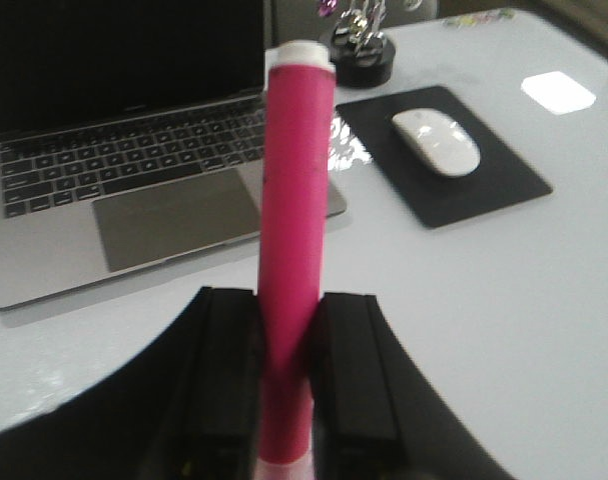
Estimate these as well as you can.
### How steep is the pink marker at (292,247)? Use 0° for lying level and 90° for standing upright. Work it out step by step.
Ends: lower (280,464); upper (303,41)
Axis, upper to lower (right, down, forward): [-0.06, 0.97, 0.25]
Up: [0.13, -0.64, -0.76]
Result: 55 deg

